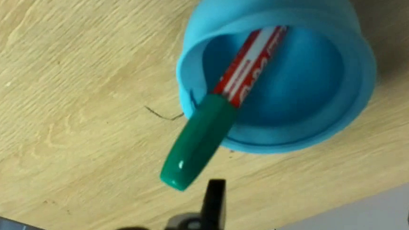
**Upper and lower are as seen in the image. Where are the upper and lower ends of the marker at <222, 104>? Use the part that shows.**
<277, 19> and <170, 186>

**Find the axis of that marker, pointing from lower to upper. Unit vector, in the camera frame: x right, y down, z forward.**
(0.53, -0.81, 0.24)

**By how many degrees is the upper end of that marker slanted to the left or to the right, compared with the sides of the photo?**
33° right.

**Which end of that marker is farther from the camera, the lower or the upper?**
Upper.

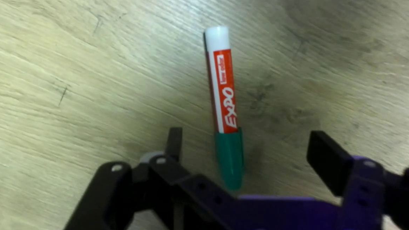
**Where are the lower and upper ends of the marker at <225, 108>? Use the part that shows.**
<235, 189> and <214, 26>

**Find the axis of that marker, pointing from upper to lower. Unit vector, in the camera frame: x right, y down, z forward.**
(0.14, 0.97, 0.18)

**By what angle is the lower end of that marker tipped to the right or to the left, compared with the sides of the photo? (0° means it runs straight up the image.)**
7° right.

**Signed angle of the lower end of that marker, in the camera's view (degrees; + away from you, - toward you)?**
10

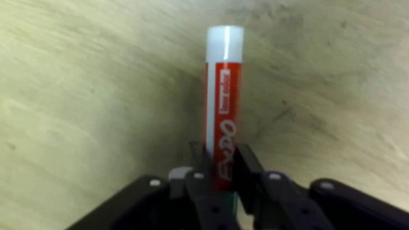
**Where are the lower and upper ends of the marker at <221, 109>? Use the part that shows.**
<220, 189> and <223, 25>

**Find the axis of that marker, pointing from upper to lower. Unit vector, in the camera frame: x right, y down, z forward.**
(-0.01, 1.00, 0.09)

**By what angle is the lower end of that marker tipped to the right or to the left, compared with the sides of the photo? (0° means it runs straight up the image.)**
1° left.

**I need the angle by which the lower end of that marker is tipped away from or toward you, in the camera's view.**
5° away.

